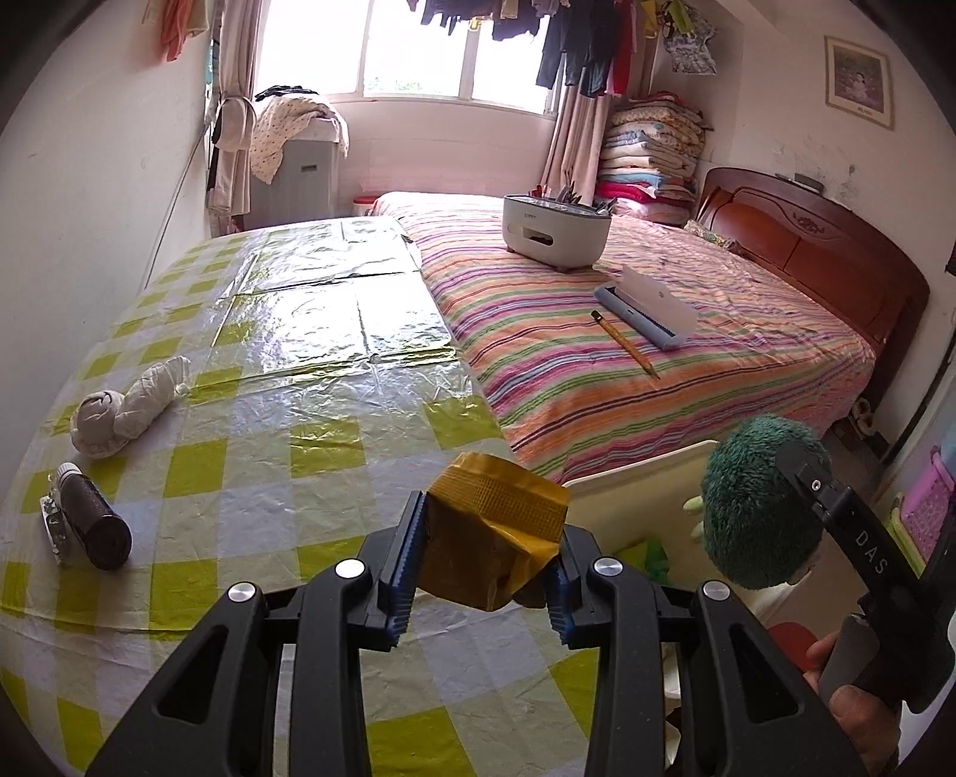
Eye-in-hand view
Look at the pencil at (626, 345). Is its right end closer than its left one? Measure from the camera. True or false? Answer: True
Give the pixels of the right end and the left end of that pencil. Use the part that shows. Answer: (660, 379) and (591, 312)
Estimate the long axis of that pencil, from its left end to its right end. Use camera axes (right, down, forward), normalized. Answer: (0.39, 0.65, -0.65)
